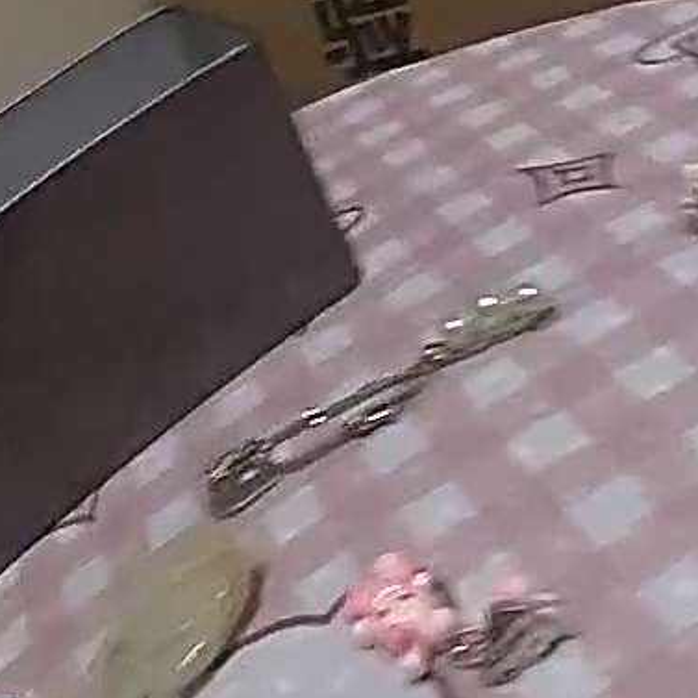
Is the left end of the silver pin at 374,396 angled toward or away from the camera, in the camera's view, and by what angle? 5 deg away
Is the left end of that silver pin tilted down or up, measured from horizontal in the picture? down
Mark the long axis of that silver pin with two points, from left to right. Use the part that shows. 207,506 and 547,293
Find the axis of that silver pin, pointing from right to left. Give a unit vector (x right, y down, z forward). (-0.86, 0.50, 0.08)
